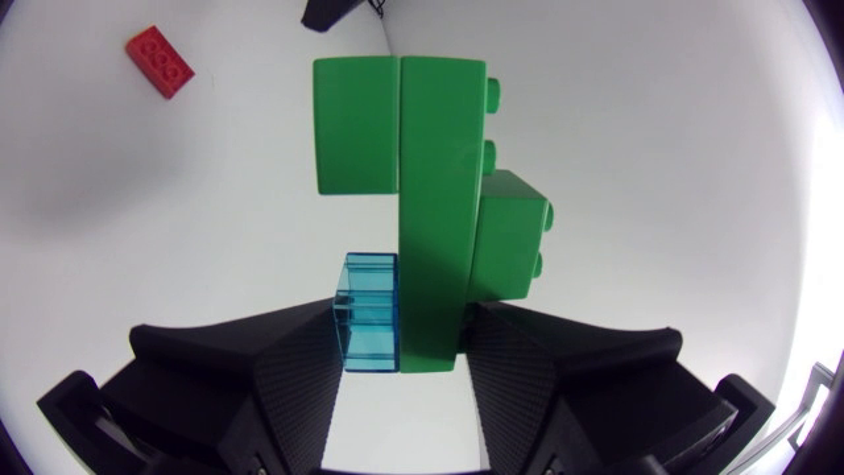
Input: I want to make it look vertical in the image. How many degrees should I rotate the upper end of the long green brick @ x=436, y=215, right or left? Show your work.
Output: Ends: upper x=442, y=57; lower x=426, y=373
Result: Turn it 3 degrees left
